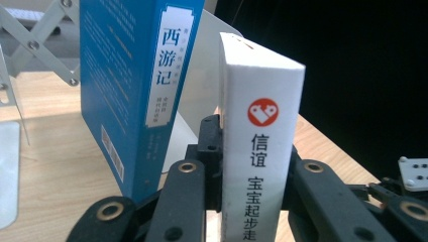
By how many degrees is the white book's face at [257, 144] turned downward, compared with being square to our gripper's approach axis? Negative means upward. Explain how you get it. Normal (right, down, forward): [-0.04, 0.38, -0.92]
Fingers: [0.01, -0.32, 0.95]
Result: 4
